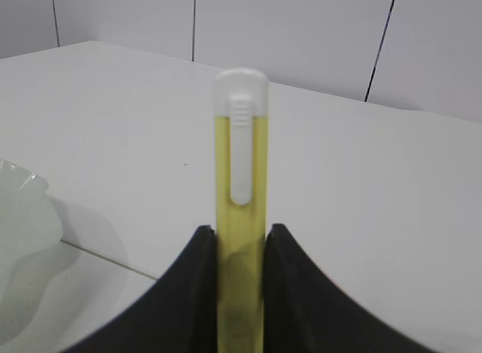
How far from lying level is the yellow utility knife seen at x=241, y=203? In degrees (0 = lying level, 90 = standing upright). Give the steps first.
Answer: Ends: upper x=242, y=68; lower x=239, y=352
Axis, lower to upper (right, down, forward): (0.01, -0.97, -0.26)
Up: (0.10, -0.85, -0.52)
Result: 73°
